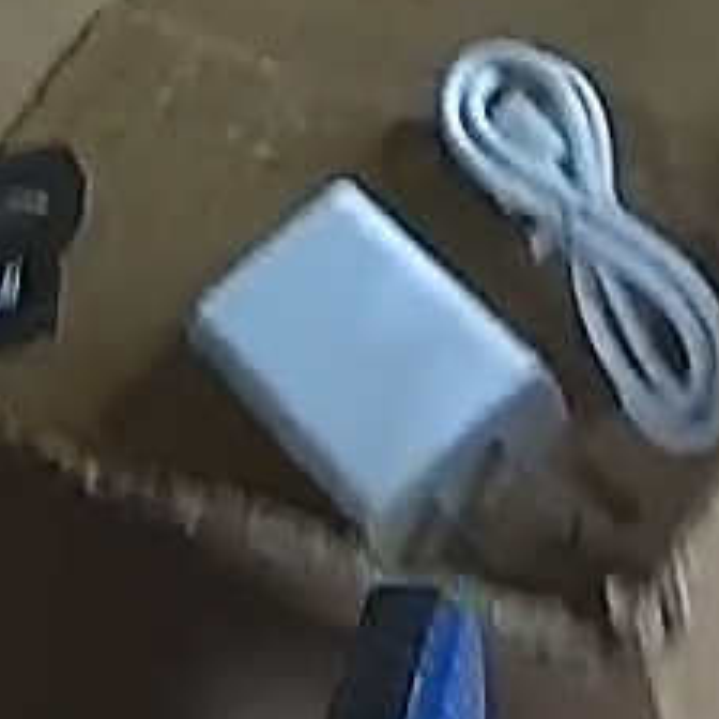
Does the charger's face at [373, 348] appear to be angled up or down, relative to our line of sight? Up
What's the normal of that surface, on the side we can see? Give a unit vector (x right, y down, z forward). (-0.25, -0.46, -0.86)
